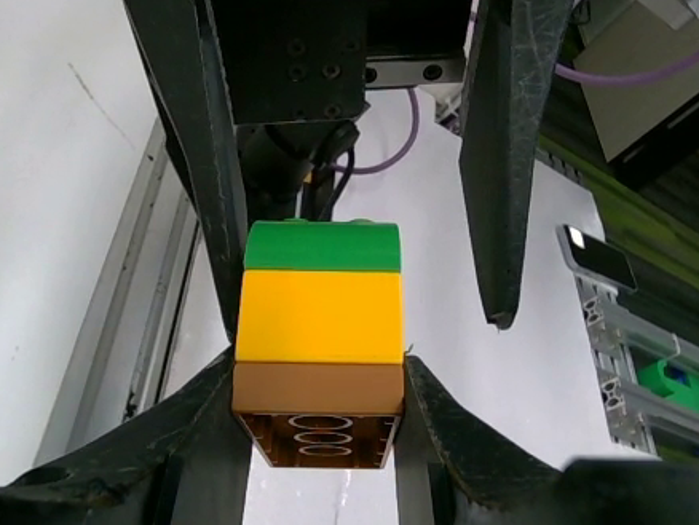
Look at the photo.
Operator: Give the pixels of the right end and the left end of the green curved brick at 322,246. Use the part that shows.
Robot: 400,248 and 244,245
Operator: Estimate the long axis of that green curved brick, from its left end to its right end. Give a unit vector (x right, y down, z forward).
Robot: x=1.00, y=0.02, z=-0.02
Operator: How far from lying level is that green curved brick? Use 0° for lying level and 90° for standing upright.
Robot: 32 degrees.
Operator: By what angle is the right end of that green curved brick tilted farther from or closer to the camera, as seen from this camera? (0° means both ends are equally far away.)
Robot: 3 degrees closer.
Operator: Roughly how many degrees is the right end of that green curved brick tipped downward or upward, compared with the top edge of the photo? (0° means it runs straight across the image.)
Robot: 1 degree down.
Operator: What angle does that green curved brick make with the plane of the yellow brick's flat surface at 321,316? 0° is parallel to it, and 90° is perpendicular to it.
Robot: 0 degrees.
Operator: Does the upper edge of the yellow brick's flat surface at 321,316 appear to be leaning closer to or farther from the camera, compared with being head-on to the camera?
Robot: Farther.
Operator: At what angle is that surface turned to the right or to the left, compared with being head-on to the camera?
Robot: 2 degrees left.
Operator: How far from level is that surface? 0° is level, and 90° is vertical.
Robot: 33 degrees.
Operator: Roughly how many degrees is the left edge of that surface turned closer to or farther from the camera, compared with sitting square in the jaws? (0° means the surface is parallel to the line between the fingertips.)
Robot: 0 degrees.
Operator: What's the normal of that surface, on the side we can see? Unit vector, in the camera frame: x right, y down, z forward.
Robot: x=0.00, y=-0.49, z=-0.87
